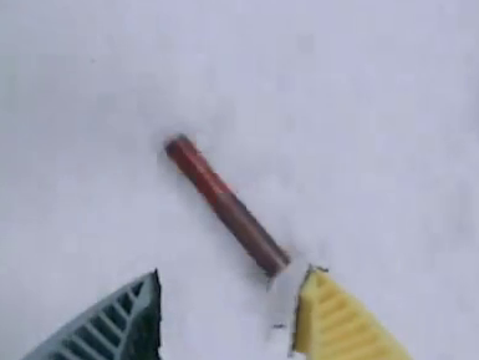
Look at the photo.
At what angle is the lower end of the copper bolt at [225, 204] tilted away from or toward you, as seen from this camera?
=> 2 degrees away
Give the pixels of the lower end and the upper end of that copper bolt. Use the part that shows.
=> [281, 270] and [170, 139]
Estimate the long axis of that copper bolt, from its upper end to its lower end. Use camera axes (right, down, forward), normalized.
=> [0.65, 0.76, 0.01]
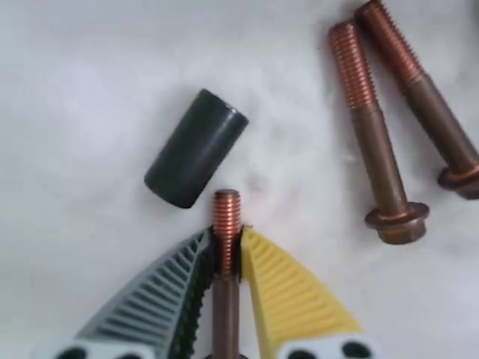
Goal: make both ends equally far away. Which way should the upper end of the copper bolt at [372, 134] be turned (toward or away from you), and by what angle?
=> turn it 9 degrees away from me
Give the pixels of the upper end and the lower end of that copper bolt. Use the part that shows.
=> [339, 23] and [404, 243]
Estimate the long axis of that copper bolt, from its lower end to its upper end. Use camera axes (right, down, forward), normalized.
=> [-0.34, -0.93, -0.15]
